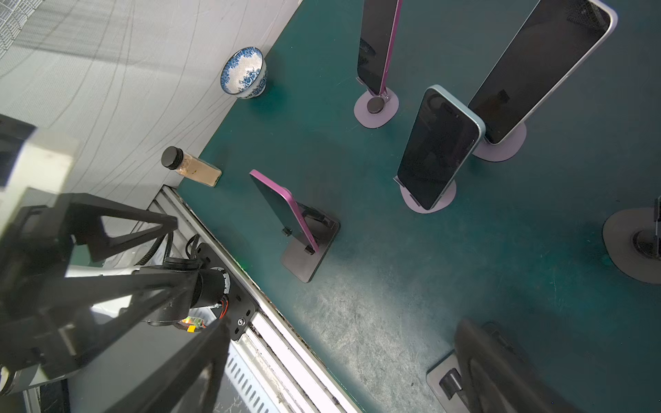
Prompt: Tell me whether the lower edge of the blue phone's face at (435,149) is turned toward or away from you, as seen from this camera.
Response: Away from me.

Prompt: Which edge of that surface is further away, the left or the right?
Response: The left edge.

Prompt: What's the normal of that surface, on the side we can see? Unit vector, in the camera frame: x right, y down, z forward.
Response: [-0.84, 0.48, -0.25]

